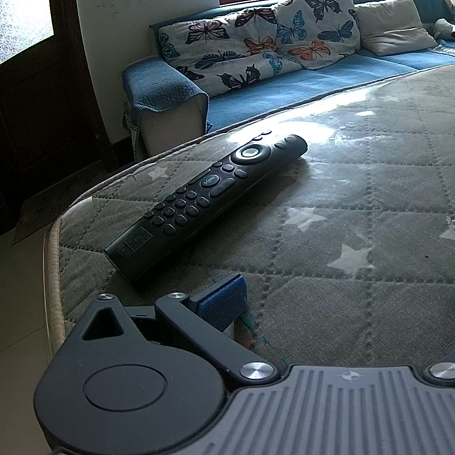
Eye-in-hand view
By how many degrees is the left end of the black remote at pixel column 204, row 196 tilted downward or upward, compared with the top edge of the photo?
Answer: Downward by 39 degrees.
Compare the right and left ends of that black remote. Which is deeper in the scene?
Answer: The right end.
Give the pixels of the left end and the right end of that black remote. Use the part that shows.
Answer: column 118, row 271 and column 296, row 127
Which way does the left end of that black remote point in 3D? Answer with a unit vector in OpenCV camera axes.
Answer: [-0.68, 0.61, -0.41]
